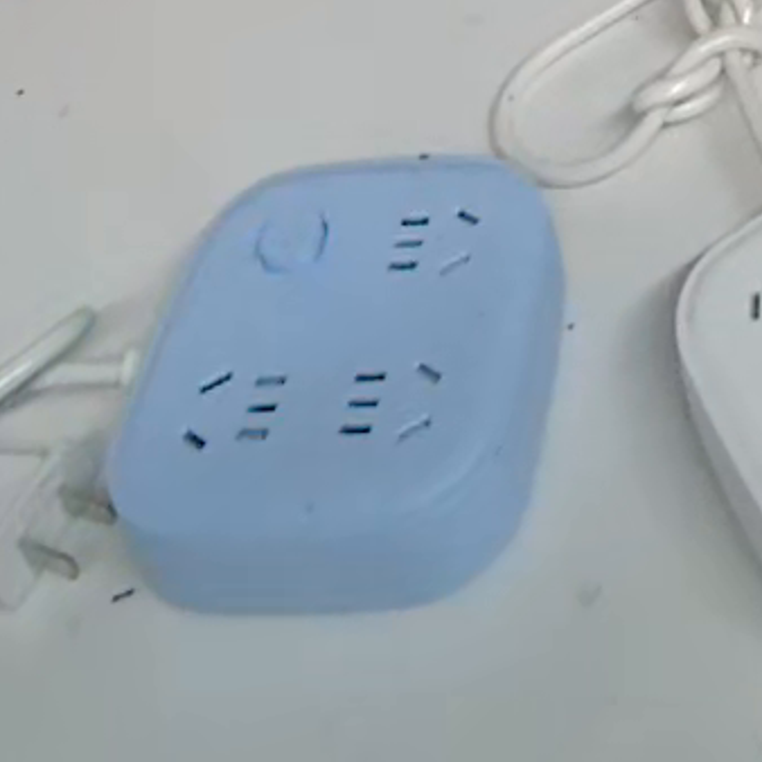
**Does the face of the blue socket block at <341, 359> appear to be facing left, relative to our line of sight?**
yes

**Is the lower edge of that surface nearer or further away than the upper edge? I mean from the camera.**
nearer

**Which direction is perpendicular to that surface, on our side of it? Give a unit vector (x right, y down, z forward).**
x=-0.26, y=-0.60, z=-0.75

